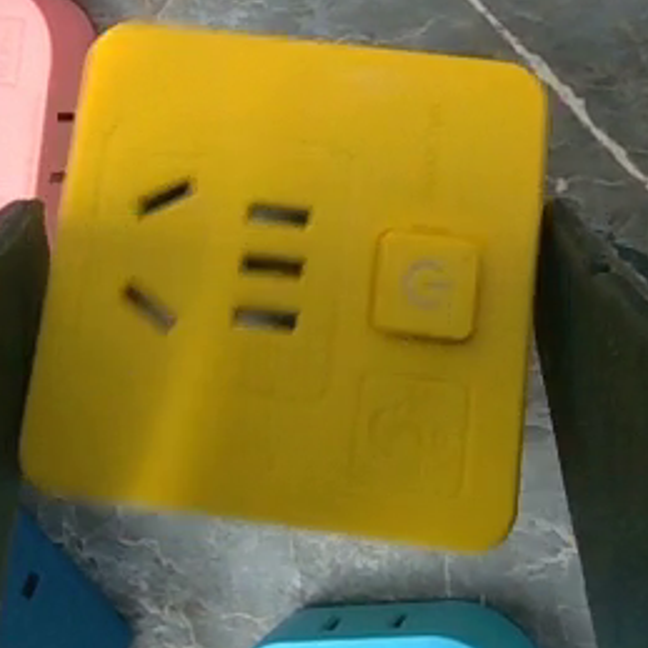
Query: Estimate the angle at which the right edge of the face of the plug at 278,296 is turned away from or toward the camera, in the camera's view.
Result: toward the camera by 4 degrees
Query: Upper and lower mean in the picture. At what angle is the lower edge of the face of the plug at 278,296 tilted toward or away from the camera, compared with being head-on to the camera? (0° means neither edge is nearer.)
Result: toward the camera by 4 degrees
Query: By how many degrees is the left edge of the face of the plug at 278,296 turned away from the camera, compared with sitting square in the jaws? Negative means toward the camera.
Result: 3
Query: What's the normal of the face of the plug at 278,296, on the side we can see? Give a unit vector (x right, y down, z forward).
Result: x=-0.04, y=-0.05, z=-1.00
